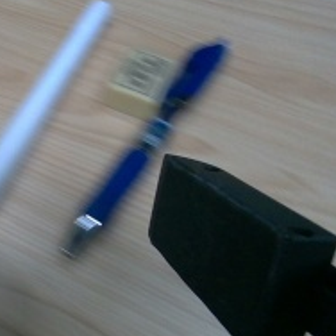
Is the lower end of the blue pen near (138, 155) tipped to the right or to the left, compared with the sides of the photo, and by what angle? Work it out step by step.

Ends: lower (67, 255); upper (219, 40)
Result: To the left by 35°.

